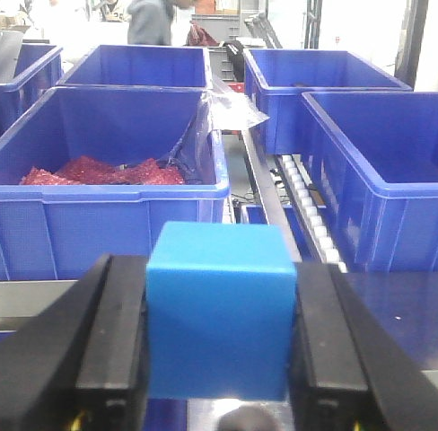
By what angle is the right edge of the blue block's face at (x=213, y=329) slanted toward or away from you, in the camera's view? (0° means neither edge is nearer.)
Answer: away from me by 1 degree
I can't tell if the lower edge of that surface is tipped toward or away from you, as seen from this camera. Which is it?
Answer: away from me
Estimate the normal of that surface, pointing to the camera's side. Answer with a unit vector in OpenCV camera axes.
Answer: x=0.03, y=0.48, z=-0.88
